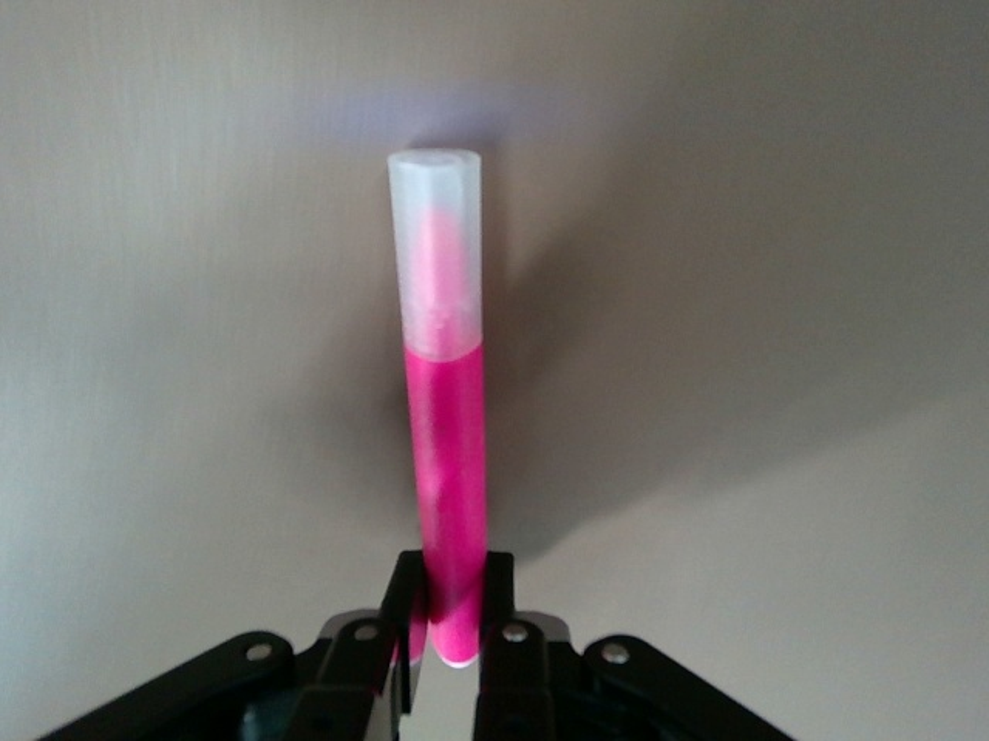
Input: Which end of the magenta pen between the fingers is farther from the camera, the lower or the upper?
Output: Lower.
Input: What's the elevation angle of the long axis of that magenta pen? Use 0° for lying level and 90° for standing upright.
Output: 8°.
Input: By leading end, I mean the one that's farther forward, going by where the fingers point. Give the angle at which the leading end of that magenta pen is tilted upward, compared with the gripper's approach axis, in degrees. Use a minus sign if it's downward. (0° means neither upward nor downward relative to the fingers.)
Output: -72
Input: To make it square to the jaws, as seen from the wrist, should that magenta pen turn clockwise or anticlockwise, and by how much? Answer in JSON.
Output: {"turn": "clockwise", "degrees": 1}
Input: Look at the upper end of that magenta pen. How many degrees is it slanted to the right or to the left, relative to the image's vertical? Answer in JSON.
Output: {"direction": "left", "degrees": 3}
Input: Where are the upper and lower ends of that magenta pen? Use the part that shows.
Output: (431, 149) and (463, 665)
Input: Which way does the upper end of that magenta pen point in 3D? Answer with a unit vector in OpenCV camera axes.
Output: x=-0.02, y=-0.91, z=-0.42
